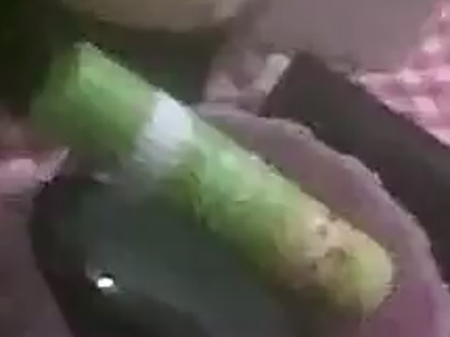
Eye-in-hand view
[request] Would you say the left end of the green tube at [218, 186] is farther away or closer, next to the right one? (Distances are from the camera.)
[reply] Closer
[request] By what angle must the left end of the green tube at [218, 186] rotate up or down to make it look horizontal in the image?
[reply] Turn it down by 34 deg
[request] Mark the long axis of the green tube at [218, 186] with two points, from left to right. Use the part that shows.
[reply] [49, 75] and [384, 300]
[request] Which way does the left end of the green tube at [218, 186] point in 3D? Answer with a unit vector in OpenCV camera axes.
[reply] [-0.81, -0.53, -0.25]
